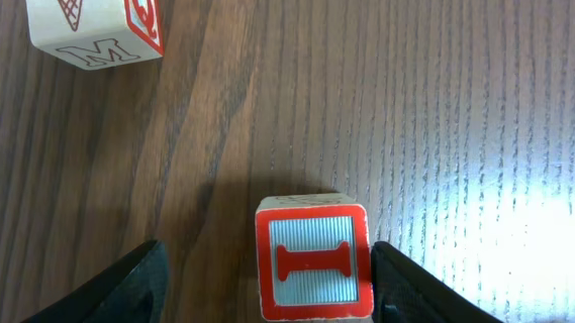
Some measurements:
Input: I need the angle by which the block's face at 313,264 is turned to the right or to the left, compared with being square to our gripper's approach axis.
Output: left by 5°
